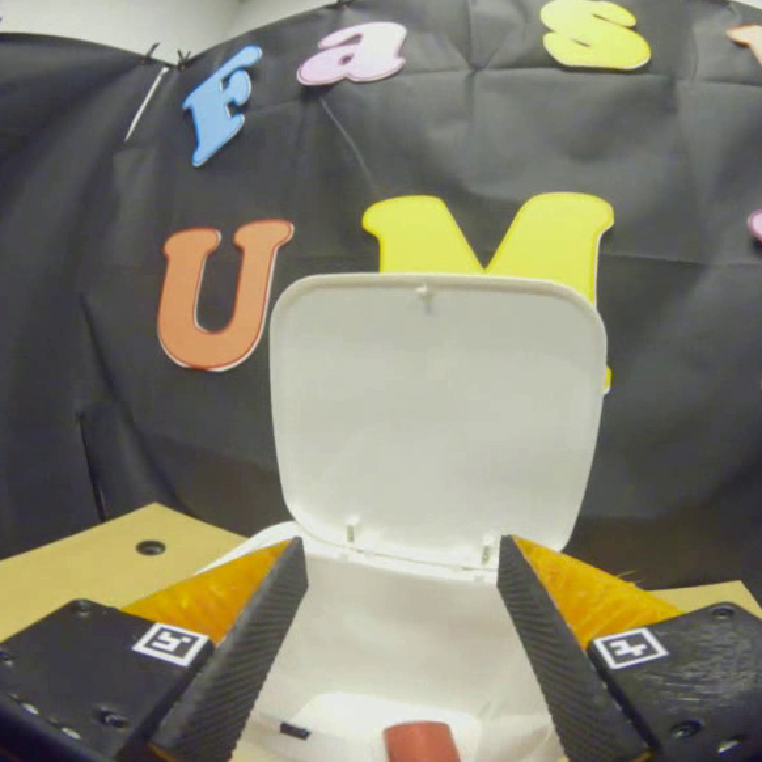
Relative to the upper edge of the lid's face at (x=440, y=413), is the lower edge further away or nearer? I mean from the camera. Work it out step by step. Normal (right, down, forward): [-0.34, 0.23, -0.91]
Result: further away
